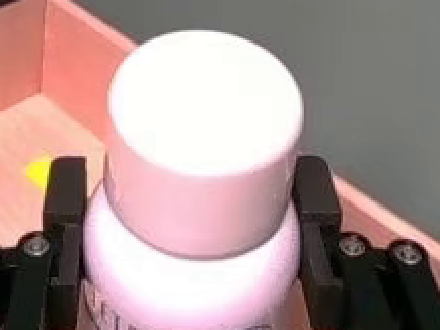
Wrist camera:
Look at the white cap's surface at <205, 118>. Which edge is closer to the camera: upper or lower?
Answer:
the lower edge
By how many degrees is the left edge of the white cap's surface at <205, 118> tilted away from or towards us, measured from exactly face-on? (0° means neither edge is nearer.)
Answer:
5 degrees towards us
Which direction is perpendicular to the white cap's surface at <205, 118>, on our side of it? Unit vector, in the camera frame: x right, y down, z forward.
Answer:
x=0.07, y=-0.67, z=-0.74
